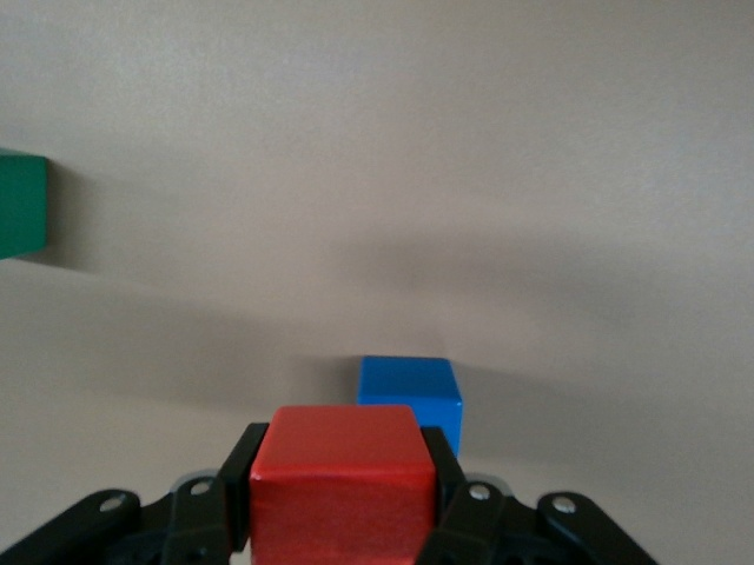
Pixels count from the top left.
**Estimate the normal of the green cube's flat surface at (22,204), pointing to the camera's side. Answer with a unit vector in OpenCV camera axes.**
x=0.98, y=0.18, z=-0.09

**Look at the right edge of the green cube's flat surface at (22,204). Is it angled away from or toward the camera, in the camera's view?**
away

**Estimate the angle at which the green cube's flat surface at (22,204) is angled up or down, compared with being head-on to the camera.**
10 deg down

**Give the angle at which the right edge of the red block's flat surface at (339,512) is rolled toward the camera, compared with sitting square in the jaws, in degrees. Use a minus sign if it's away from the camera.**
-3

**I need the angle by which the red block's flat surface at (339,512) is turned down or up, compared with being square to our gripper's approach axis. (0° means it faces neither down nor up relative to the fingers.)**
1 deg down

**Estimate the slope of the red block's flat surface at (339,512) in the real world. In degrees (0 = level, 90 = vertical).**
8 deg

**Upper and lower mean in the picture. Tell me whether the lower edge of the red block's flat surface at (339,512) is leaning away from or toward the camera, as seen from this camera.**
away

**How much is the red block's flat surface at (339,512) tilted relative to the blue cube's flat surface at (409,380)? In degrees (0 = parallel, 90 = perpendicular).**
82 deg

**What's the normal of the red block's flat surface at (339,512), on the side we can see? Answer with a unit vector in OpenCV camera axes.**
x=0.06, y=0.13, z=-0.99

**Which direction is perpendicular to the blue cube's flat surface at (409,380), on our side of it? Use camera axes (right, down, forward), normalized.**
x=0.03, y=-0.96, z=-0.27

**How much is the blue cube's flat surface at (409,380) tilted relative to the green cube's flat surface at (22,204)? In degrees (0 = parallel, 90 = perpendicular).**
83 deg

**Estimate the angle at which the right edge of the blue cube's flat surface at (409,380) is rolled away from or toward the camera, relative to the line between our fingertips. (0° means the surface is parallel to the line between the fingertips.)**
2 deg away

